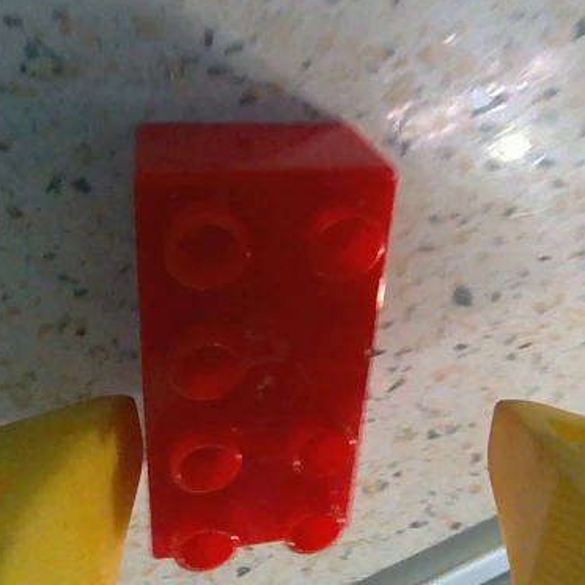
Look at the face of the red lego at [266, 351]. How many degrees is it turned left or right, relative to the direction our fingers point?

14° right

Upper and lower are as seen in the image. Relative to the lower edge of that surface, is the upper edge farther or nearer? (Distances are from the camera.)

Nearer

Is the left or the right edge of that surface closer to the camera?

Left

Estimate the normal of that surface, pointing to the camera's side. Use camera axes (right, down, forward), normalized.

x=0.21, y=0.51, z=-0.83

